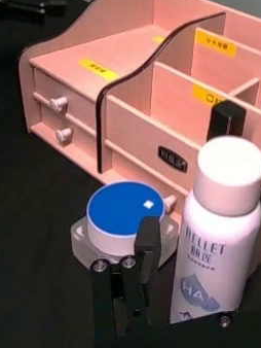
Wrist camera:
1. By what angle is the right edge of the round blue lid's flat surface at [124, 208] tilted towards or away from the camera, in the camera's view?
0°
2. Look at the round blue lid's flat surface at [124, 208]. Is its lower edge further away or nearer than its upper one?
nearer
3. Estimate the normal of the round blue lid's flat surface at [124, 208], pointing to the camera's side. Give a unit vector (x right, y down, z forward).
(0.01, -0.75, -0.66)
